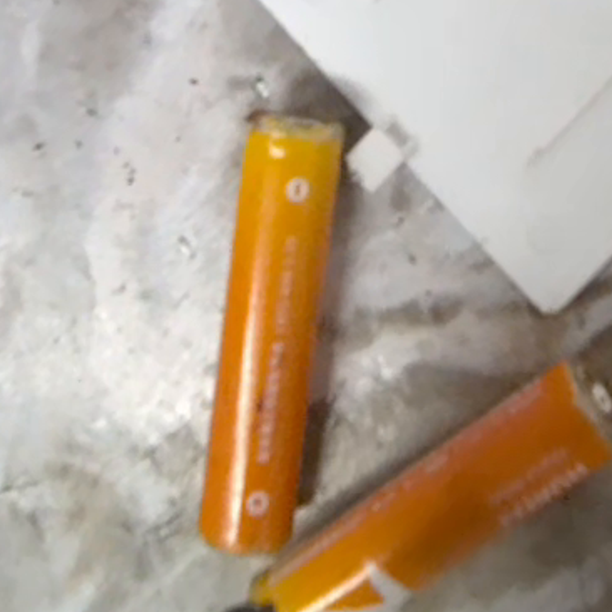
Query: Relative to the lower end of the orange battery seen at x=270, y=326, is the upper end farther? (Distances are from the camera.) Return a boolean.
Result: false
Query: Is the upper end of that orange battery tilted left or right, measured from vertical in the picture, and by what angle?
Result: right by 7 degrees
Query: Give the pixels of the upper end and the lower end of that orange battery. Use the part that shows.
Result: x=294, y=118 and x=243, y=553
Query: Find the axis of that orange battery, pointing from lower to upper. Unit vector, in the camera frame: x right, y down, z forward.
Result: x=0.11, y=-0.96, z=-0.25
